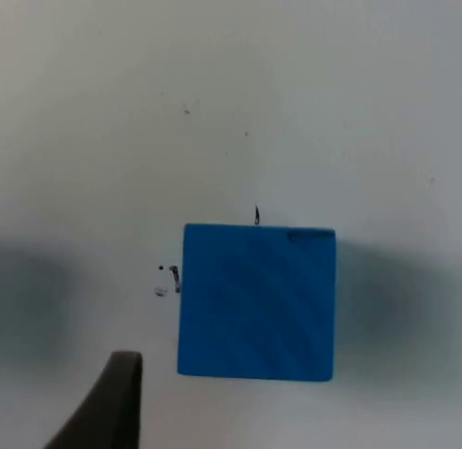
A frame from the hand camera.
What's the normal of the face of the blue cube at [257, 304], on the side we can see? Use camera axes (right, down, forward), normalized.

(0.07, -0.12, -0.99)

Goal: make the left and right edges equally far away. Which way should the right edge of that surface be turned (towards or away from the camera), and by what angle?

turn it towards the camera by 6°

